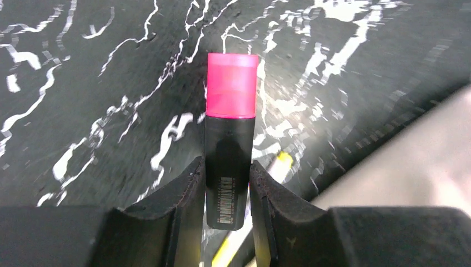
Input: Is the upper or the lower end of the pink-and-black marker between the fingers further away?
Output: lower
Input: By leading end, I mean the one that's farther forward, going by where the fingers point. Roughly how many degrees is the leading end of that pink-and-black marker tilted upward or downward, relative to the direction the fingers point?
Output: up by 57°
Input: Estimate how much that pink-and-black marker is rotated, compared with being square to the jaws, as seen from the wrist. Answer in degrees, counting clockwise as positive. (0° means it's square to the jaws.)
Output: 3
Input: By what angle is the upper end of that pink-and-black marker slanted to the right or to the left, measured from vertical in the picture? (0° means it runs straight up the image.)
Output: right by 3°
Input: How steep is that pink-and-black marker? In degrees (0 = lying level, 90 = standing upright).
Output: 2°
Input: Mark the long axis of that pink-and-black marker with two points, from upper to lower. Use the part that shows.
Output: (233, 54) and (224, 229)
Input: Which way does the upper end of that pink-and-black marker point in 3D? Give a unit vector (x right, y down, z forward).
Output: (0.06, -0.95, -0.29)
